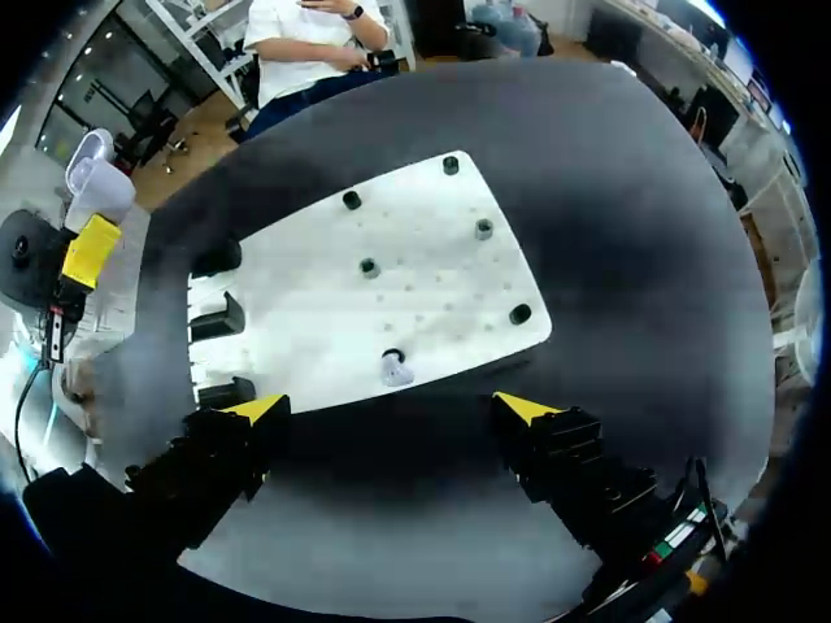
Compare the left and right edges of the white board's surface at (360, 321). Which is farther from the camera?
Left.

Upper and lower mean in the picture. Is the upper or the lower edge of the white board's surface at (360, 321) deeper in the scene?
Upper.

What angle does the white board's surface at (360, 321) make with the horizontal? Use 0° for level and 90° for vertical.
0°.

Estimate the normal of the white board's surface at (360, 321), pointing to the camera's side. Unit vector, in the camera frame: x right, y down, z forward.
x=-0.15, y=-0.21, z=-0.97

